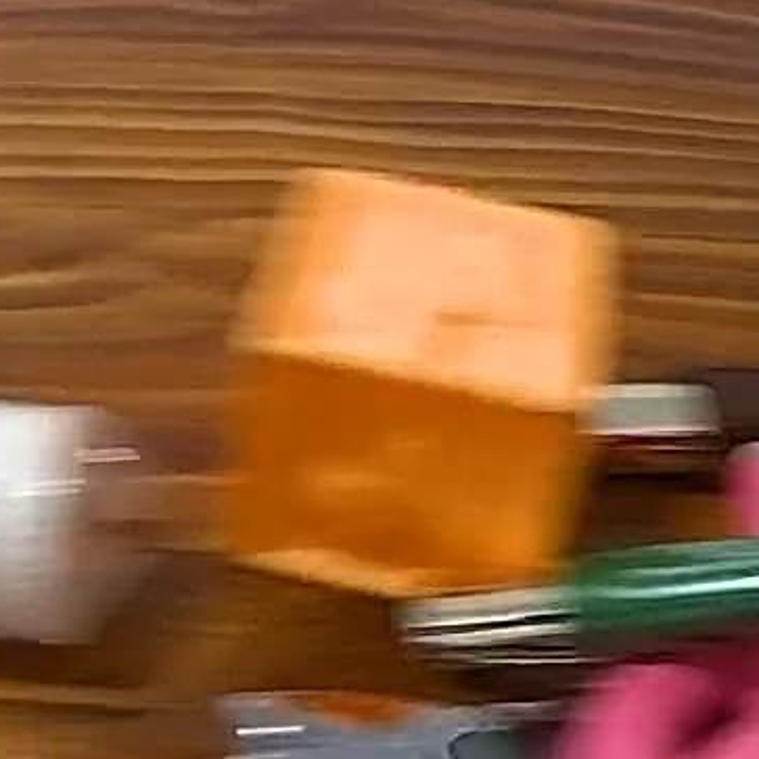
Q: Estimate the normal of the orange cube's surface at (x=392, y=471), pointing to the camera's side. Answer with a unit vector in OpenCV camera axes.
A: (-0.15, 0.63, -0.77)
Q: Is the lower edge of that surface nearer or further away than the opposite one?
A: Further away
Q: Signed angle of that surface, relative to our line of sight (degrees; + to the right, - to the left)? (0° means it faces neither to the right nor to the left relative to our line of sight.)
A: -11
